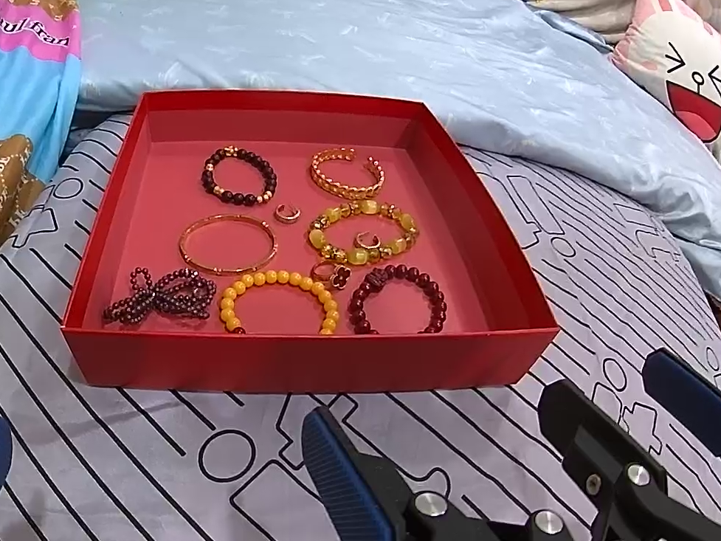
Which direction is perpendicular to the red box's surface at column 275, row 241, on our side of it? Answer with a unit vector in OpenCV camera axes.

(0.22, -0.69, -0.69)

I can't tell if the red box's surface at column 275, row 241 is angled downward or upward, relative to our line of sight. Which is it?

Up

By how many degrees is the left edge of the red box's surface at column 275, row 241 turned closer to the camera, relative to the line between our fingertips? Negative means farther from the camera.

-7

